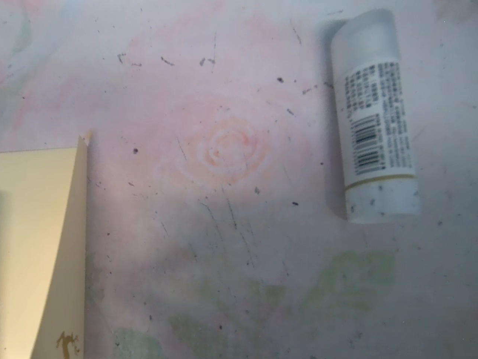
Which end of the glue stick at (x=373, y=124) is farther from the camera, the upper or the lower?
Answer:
upper
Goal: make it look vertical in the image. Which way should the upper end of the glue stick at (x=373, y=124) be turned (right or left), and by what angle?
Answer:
turn it right by 4 deg
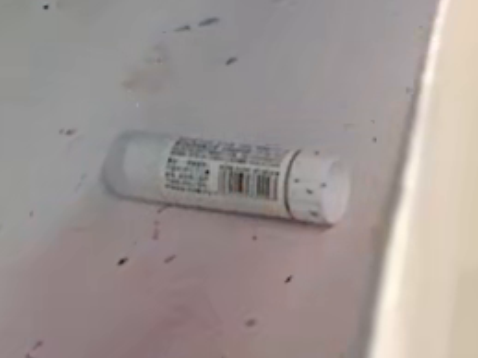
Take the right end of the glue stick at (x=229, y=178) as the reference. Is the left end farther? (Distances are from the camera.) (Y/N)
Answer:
Y
